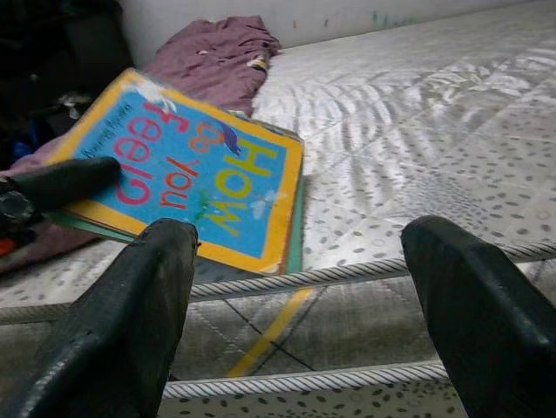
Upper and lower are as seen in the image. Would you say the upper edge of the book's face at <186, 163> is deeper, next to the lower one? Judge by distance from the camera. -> Yep
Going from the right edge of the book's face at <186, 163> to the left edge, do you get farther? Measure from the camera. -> Nope
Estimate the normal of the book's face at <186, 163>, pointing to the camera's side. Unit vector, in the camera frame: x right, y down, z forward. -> (0.39, -0.49, -0.78)
